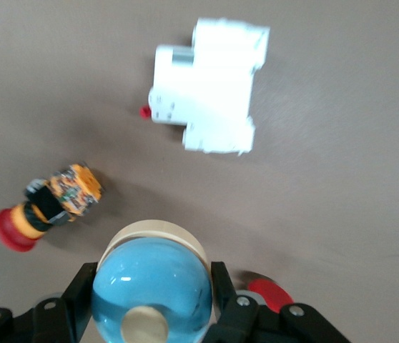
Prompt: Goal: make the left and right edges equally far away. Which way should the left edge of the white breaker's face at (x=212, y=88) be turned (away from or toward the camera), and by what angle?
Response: Turn it 5 degrees away from the camera

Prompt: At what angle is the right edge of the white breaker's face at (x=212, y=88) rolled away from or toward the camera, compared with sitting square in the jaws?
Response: 4 degrees toward

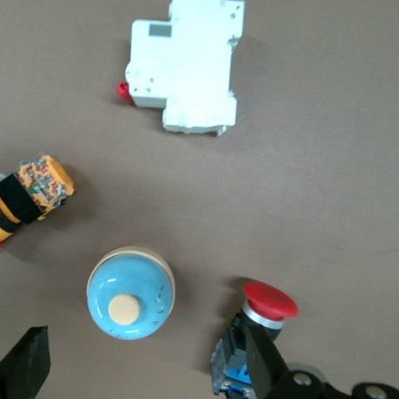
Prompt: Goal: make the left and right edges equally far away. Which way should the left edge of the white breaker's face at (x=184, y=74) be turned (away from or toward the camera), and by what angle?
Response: Turn it 2 degrees away from the camera

